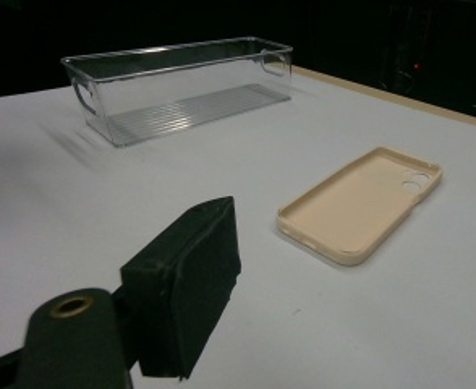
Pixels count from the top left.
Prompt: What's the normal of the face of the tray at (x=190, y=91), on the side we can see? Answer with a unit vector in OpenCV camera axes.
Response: (0.59, 0.44, -0.67)

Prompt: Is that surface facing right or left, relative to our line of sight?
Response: Right.

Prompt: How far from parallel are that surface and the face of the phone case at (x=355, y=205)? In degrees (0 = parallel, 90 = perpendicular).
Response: 87°.

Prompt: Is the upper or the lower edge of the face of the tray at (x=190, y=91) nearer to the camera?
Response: The upper edge.

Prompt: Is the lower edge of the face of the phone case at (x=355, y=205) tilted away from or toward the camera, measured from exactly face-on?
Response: Toward the camera.

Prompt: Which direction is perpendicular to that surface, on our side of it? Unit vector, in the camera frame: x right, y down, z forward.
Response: (-0.10, -0.83, -0.55)

